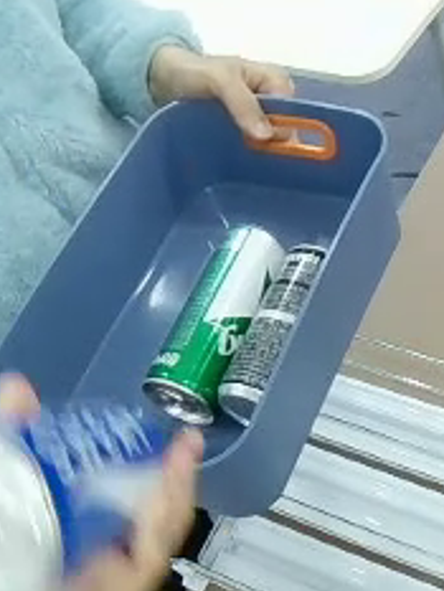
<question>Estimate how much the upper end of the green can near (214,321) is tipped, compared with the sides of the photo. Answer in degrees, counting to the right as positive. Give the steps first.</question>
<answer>Ends: upper (263,231); lower (168,413)
Result: 27</answer>
